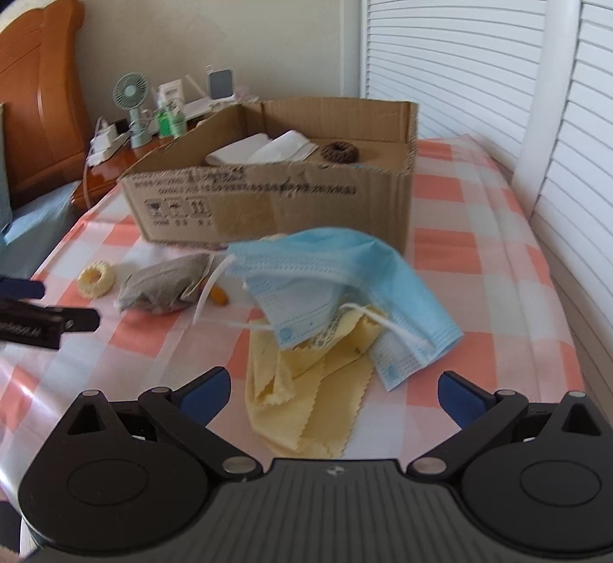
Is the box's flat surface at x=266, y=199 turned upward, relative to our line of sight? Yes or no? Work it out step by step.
Normal (right, down, forward): [-0.26, 0.69, -0.67]
Result: no

